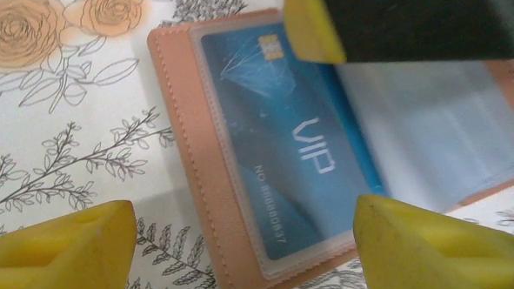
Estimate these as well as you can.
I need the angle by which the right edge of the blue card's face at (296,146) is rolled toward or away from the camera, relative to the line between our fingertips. 8 degrees away from the camera
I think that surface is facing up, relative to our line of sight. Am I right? yes
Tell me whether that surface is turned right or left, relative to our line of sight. right
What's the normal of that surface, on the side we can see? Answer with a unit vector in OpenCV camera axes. (0.17, -0.15, -0.97)
